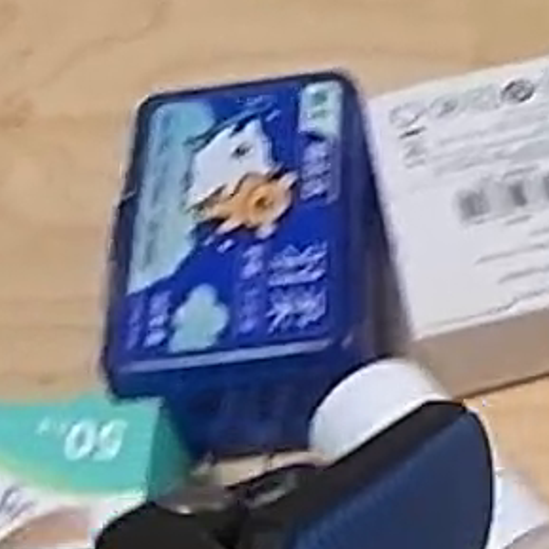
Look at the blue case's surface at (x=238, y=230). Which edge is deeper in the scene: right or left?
The left edge
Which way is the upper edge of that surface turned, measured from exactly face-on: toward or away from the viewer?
Away from the viewer
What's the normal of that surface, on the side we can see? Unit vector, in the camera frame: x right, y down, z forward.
x=-0.24, y=-0.65, z=-0.72
